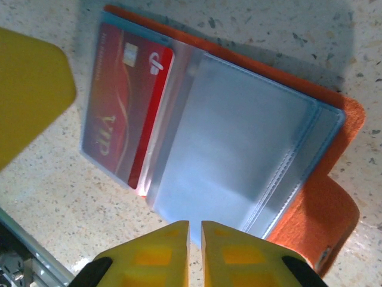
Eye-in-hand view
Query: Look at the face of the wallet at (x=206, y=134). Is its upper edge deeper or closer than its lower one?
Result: closer
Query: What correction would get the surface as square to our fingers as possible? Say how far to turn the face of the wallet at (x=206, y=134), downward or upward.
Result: turn it 12 degrees downward
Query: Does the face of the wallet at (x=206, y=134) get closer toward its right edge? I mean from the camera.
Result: yes
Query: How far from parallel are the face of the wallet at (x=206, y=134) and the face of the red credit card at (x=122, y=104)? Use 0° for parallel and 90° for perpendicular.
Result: 1 degree
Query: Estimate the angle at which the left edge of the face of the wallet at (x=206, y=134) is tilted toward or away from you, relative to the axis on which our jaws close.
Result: 29 degrees away from me
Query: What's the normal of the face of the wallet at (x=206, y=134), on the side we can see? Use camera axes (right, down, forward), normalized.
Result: (-0.50, 0.20, -0.84)
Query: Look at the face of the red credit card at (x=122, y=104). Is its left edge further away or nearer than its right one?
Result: further away
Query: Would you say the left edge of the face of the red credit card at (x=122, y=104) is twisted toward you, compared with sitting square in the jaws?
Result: no
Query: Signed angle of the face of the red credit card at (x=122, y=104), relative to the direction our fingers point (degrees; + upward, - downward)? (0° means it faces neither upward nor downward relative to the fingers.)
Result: 12
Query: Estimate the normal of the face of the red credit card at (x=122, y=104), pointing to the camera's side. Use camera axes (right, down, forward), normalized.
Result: (-0.51, 0.21, -0.84)
